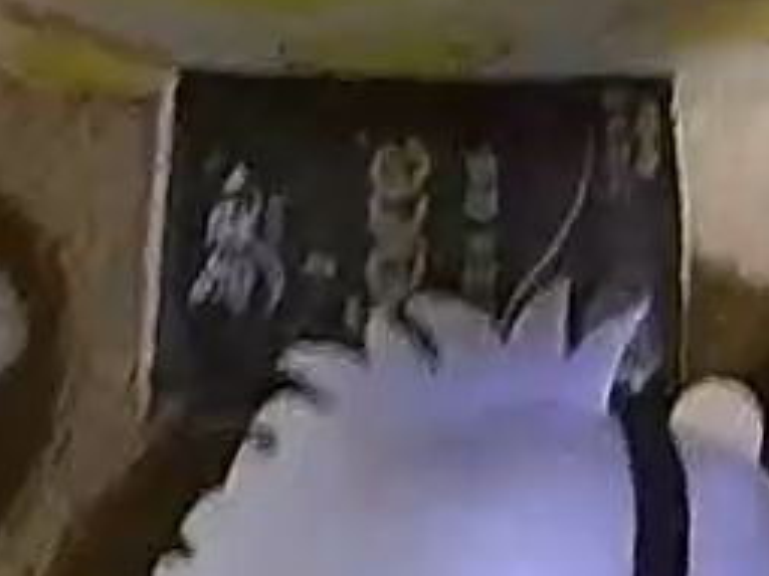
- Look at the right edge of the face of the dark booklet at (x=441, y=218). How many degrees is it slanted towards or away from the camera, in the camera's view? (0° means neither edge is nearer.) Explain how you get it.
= Normal (right, down, forward): [0.12, -0.11, -0.99]
Result: 9 deg away
